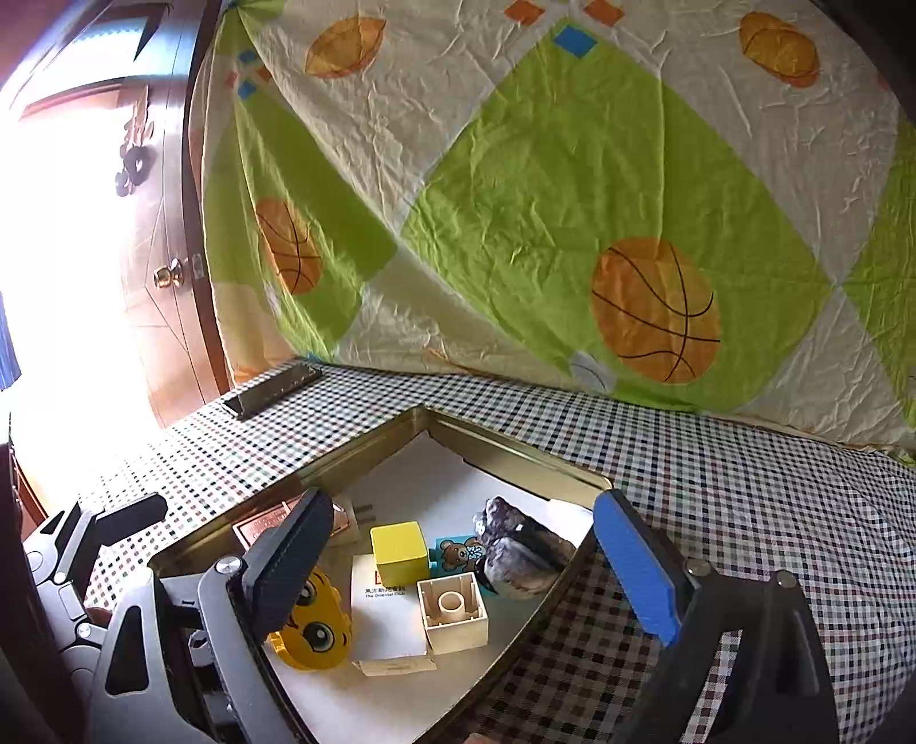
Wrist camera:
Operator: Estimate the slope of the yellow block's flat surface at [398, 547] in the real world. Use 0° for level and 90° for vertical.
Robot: 2°
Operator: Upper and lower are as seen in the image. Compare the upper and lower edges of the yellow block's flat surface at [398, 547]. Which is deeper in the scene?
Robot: upper
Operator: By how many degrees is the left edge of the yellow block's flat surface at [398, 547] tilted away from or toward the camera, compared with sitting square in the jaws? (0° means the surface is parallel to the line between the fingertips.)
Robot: away by 1°
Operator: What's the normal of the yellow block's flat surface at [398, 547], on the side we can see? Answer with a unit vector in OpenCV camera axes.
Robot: x=-0.02, y=-0.92, z=-0.40
